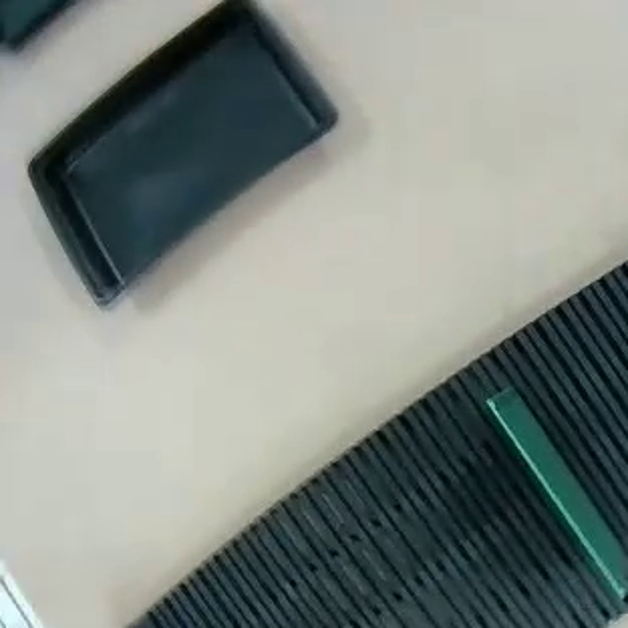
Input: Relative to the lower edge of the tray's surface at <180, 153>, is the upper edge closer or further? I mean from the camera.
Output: Further
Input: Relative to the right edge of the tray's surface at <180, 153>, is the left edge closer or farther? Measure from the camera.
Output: Farther
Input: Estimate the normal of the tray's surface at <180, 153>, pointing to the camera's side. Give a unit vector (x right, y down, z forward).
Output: x=-0.22, y=-0.15, z=-0.97
